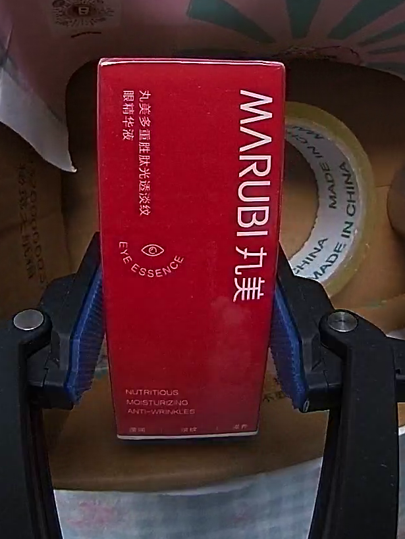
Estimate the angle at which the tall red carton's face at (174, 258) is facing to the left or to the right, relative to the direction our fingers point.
left by 1 deg
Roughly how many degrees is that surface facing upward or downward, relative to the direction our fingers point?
up by 11 deg
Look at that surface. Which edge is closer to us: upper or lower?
upper
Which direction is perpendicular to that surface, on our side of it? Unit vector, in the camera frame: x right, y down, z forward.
[0.04, 0.38, -0.92]
